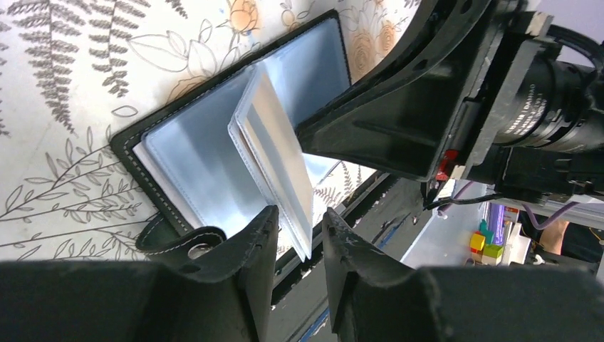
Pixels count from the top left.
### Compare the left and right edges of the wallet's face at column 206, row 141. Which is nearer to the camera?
the left edge

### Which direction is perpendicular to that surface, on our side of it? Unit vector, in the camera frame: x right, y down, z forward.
[0.73, 0.19, -0.66]

